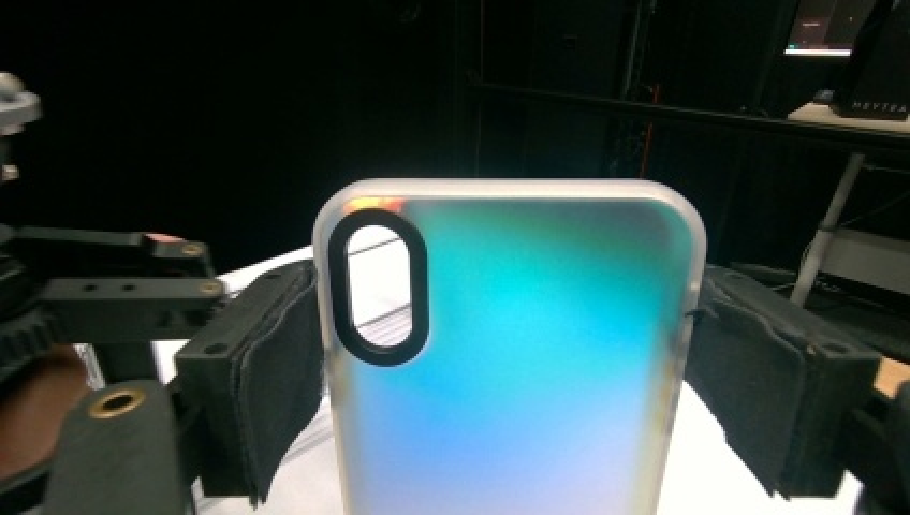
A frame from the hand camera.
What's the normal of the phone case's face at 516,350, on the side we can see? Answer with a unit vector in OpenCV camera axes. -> [-0.04, 0.31, -0.95]
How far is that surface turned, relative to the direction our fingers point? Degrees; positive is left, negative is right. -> 3
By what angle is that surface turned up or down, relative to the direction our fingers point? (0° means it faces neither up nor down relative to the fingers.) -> down by 1°
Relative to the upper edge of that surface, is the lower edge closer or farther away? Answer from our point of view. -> farther away
